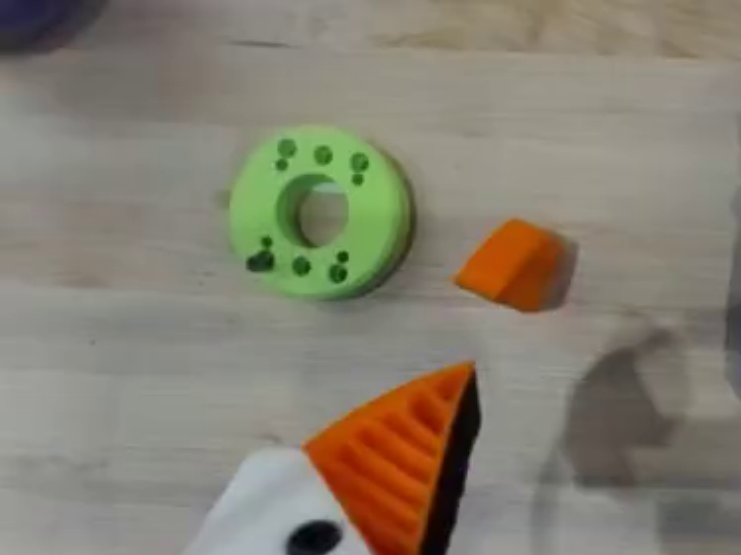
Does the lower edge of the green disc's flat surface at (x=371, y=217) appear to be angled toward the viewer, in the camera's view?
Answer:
Yep.
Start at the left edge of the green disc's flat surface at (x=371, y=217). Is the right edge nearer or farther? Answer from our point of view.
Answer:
Nearer.
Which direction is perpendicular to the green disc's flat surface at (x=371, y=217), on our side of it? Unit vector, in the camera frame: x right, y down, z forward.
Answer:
x=-0.38, y=-0.10, z=-0.92
